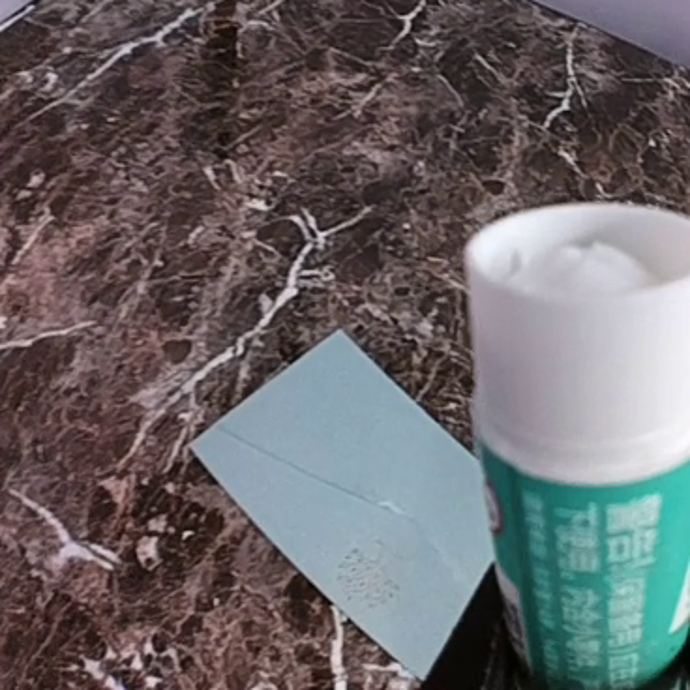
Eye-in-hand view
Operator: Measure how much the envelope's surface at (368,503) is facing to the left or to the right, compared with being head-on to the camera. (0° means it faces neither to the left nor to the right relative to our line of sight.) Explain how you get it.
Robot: Normal (right, down, forward): (0.06, -0.49, -0.87)
Result: Right by 4°.
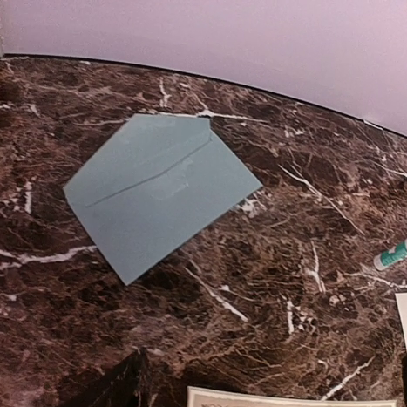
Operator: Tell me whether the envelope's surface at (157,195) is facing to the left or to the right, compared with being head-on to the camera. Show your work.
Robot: Normal (right, down, forward): (0.28, -0.49, -0.83)
Result: Right.
